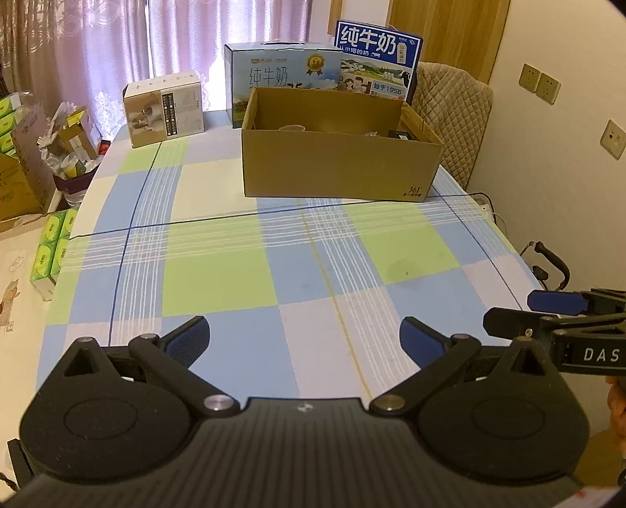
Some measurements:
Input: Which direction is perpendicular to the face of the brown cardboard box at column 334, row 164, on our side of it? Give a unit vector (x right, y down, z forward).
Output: [0.09, 0.78, -0.62]
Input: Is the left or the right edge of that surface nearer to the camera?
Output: left
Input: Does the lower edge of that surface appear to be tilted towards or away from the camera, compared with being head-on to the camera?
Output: away
